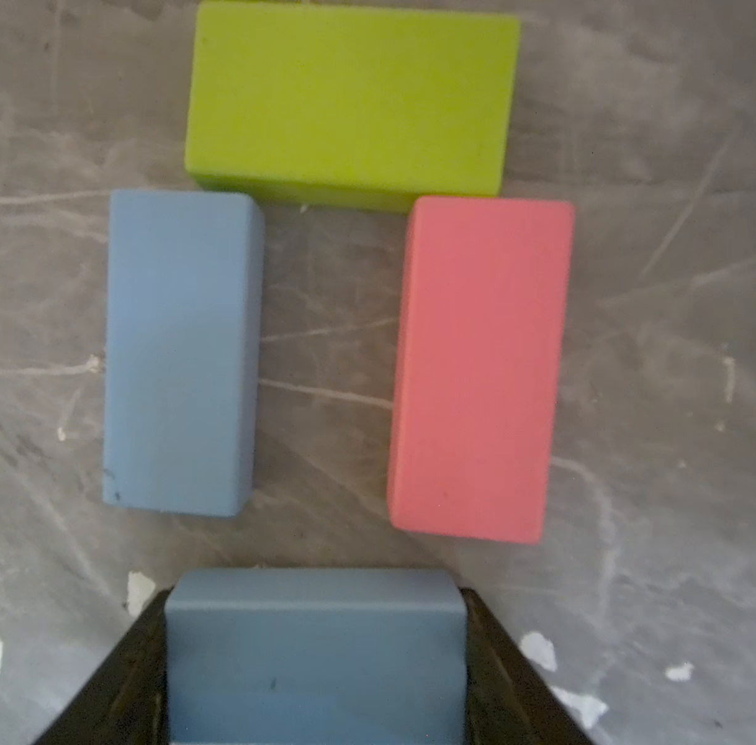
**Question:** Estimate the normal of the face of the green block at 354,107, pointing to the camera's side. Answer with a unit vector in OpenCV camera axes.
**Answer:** (0.07, 0.10, -0.99)

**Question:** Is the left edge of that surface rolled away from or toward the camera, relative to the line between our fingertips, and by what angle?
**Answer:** 5° away from the camera.

